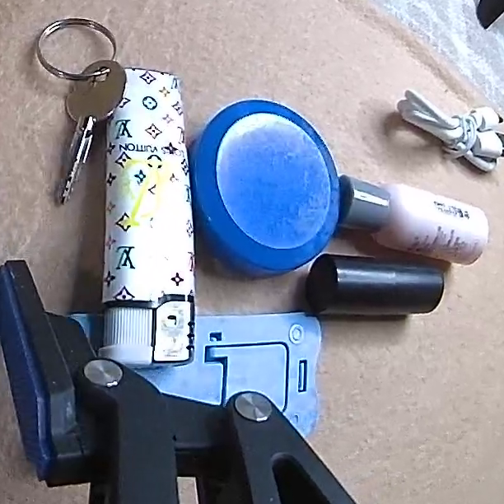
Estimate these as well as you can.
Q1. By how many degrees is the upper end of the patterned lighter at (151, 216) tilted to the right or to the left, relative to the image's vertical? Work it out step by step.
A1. Ends: upper (141, 67); lower (147, 366)
Result: to the left by 1 degree

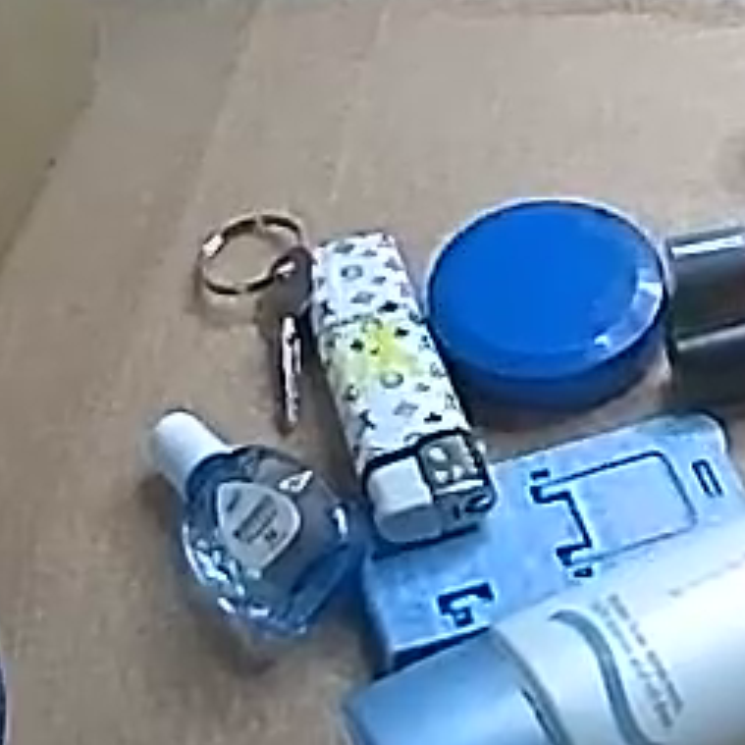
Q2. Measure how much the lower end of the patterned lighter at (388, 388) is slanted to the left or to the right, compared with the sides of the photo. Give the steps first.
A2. Ends: lower (442, 538); upper (337, 237)
Result: to the right by 19 degrees

